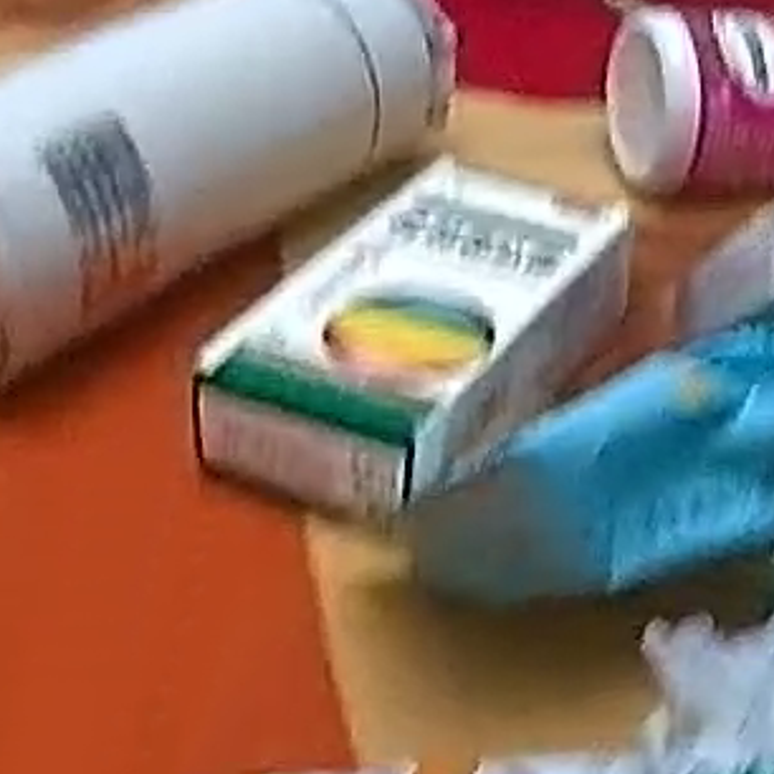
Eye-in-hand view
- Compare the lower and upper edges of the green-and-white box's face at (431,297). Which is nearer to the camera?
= the lower edge
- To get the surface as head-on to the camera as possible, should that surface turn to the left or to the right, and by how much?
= turn it to the left by 4 degrees
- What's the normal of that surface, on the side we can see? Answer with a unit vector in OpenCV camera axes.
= (0.01, -0.83, -0.56)
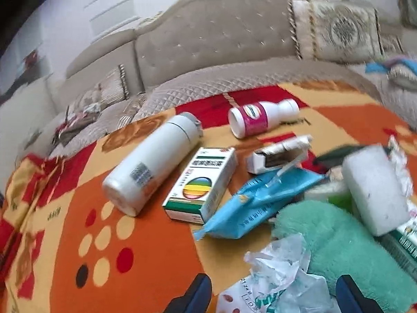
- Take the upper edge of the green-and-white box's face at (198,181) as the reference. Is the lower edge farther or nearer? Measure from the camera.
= nearer
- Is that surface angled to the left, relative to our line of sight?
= yes
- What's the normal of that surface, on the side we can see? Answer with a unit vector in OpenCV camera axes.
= (-0.26, -0.79, -0.55)
